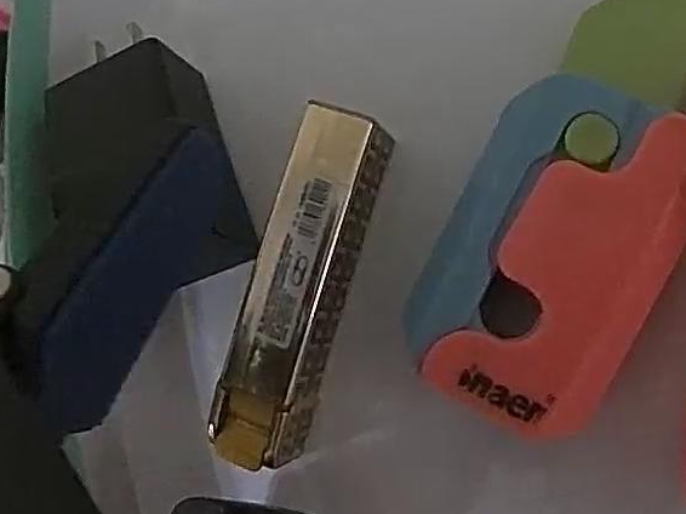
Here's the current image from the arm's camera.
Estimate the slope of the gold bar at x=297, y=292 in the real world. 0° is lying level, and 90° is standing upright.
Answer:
2°
